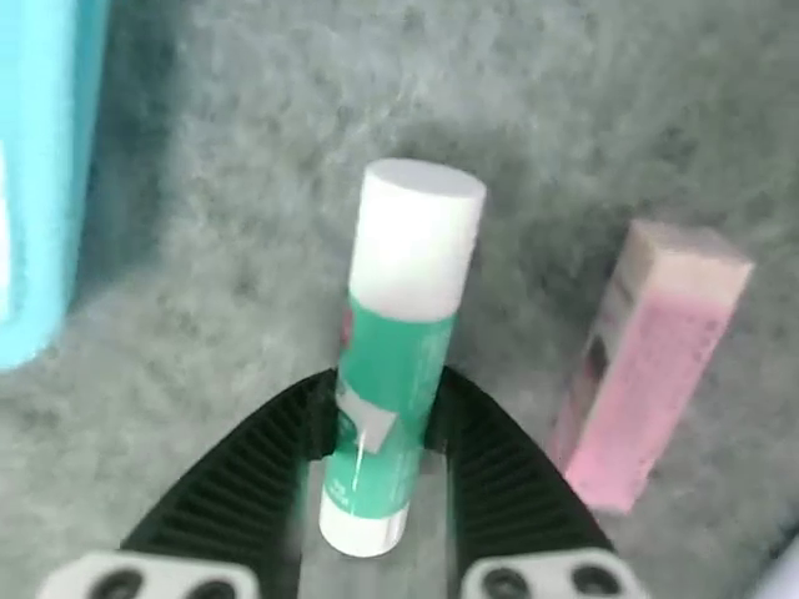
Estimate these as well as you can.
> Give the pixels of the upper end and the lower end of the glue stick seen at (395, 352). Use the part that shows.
(431, 163) and (356, 556)
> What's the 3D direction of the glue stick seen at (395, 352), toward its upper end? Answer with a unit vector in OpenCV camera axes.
x=0.16, y=-0.85, z=-0.50
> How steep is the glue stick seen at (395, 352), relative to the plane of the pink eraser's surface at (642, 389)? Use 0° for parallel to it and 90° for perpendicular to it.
2 degrees.
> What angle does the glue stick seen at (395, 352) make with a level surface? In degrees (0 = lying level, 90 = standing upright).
3 degrees.
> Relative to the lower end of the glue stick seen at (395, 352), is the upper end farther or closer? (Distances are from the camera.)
Closer.
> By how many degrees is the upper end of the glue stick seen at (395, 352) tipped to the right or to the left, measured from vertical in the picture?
11 degrees right.
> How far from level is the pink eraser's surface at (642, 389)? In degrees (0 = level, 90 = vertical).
3 degrees.
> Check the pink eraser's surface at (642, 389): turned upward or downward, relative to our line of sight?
Down.
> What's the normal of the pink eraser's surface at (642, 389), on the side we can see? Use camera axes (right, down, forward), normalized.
x=-0.12, y=0.46, z=-0.88
